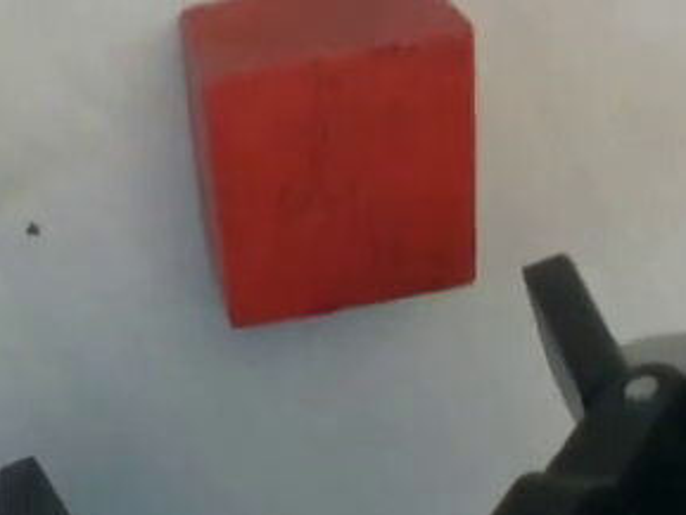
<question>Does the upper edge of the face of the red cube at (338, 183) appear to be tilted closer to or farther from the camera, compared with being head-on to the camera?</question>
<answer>closer</answer>
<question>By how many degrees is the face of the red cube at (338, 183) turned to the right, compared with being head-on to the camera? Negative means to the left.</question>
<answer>11</answer>
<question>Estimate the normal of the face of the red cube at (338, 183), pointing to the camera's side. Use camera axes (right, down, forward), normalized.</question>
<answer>[0.18, 0.37, -0.91]</answer>
